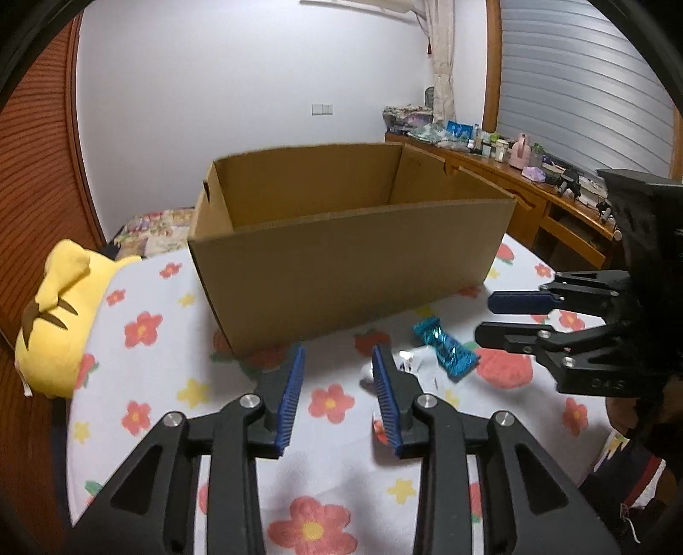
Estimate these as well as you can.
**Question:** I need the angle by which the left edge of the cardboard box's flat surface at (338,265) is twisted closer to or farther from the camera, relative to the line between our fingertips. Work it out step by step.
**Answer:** Normal (right, down, forward): x=0.37, y=0.63, z=-0.68
Line between the fingertips: x=1.00, y=0.01, z=0.02
Result: 21° closer

